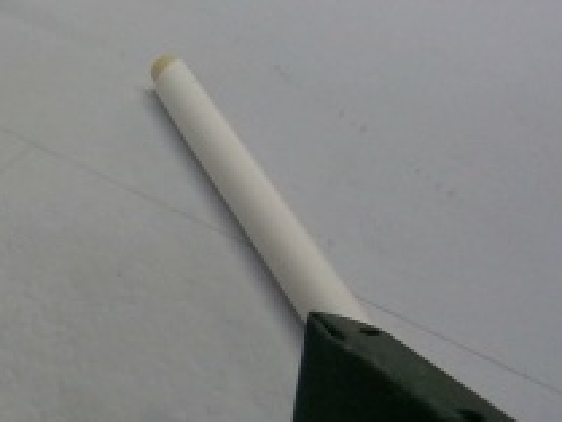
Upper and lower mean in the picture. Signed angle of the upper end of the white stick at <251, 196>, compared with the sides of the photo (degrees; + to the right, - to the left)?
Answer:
-34
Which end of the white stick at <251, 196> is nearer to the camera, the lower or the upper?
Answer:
the lower end
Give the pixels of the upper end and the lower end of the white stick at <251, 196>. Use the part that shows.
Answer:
<158, 59> and <343, 334>
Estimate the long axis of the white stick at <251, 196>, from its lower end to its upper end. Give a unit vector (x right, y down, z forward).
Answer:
[-0.48, -0.70, 0.54]
